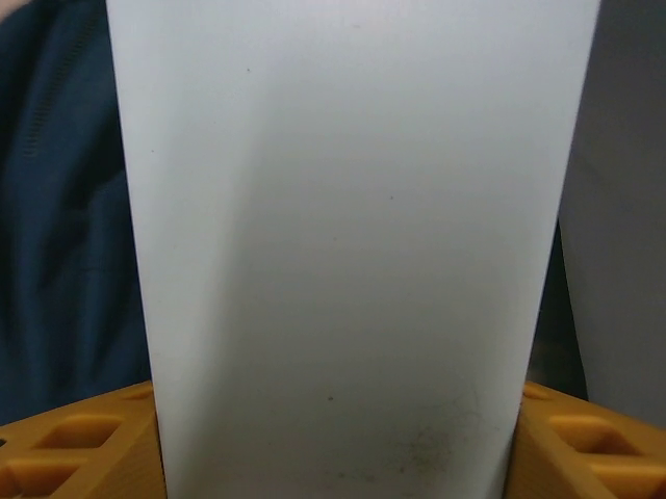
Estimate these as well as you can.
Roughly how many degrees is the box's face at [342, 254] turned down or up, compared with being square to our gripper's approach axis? Up by 12°
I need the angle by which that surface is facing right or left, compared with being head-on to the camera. 0°
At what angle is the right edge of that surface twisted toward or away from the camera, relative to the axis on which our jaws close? Toward the camera by 1°
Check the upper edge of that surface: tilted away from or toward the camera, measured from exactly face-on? Toward the camera
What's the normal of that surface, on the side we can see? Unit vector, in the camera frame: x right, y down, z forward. x=-0.03, y=0.26, z=-0.96
